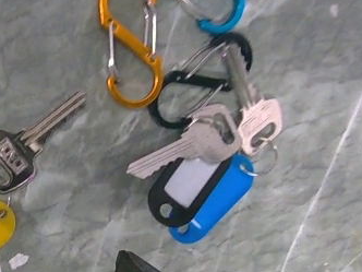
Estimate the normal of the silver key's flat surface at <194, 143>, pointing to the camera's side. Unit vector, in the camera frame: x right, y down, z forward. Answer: (0.42, -0.15, -0.90)
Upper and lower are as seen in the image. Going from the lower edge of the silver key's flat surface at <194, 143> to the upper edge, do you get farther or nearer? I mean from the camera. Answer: Farther
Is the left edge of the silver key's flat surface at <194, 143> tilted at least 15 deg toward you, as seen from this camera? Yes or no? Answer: Yes
